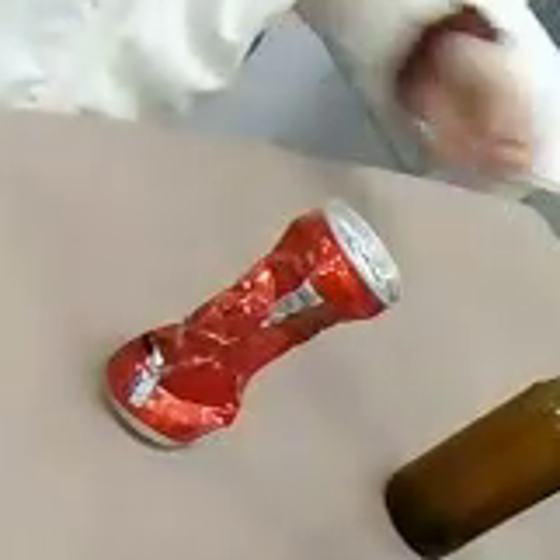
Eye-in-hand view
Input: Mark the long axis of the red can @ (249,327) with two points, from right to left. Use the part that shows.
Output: (374,231) and (127,428)
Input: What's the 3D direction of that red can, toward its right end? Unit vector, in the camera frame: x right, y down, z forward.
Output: x=0.72, y=-0.59, z=-0.37
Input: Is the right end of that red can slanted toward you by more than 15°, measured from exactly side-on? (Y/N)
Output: Y
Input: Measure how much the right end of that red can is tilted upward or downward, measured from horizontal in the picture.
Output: 39° up.
